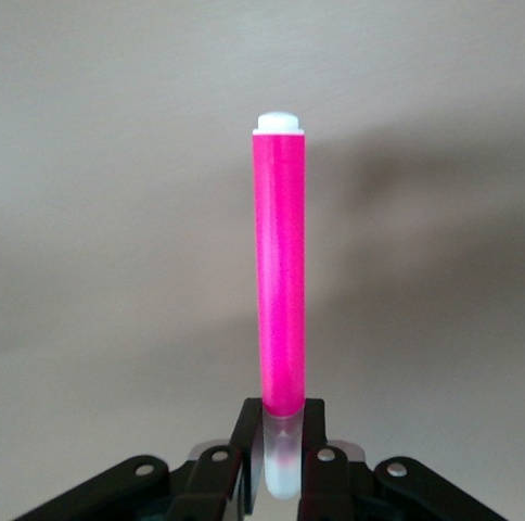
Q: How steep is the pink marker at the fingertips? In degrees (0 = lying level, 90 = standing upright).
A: 9°.
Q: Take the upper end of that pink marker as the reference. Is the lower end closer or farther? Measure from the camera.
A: Farther.
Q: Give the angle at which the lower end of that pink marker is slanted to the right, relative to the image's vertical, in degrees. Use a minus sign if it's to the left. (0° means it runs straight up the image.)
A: 1
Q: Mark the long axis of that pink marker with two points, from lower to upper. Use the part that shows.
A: column 281, row 416 and column 278, row 114
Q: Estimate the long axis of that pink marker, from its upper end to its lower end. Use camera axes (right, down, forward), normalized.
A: x=0.02, y=0.98, z=0.22
